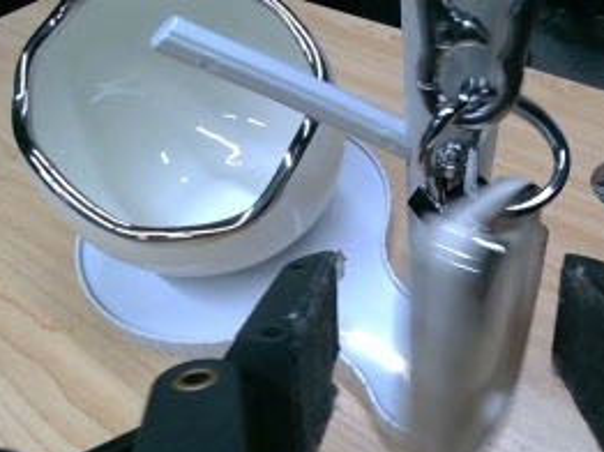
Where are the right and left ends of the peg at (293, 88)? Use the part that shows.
(411, 141) and (154, 26)
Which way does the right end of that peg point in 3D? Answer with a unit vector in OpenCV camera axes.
[0.92, 0.28, 0.28]
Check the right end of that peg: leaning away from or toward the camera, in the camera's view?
Away from the camera.
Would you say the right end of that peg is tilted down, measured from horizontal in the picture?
Yes.
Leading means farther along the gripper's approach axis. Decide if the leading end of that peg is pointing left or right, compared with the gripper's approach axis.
Right.
